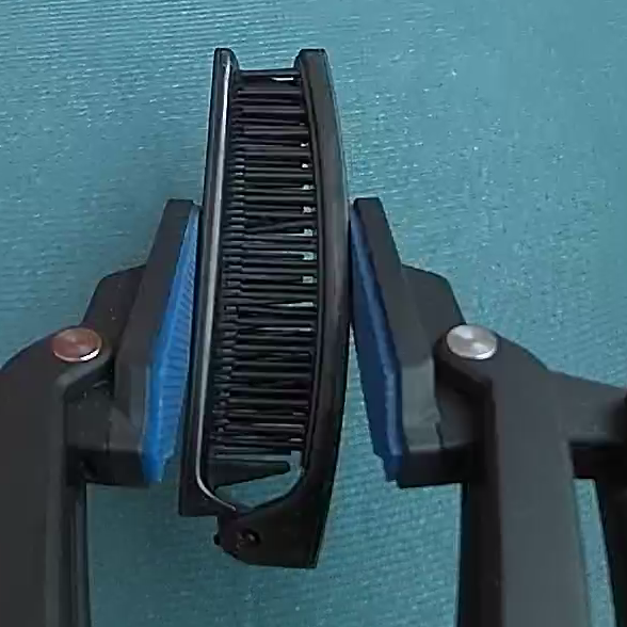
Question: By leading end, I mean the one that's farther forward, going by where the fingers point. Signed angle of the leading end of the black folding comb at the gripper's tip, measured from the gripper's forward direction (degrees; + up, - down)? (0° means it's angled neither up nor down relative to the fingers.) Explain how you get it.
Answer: Ends: upper (279, 47); lower (255, 568)
Axis, lower to upper (right, down, forward): [0.01, -0.97, 0.26]
Fingers: [-0.07, -0.62, 0.78]
Result: 37

